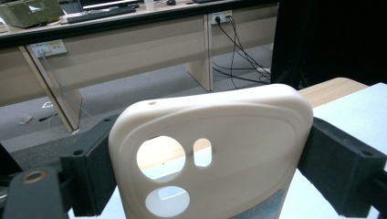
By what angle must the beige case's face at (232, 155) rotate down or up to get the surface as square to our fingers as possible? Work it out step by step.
Normal (right, down, forward): [0.14, 0.38, -0.92]
Fingers: [0.00, -0.30, 0.95]
Result: Turn it 5° up
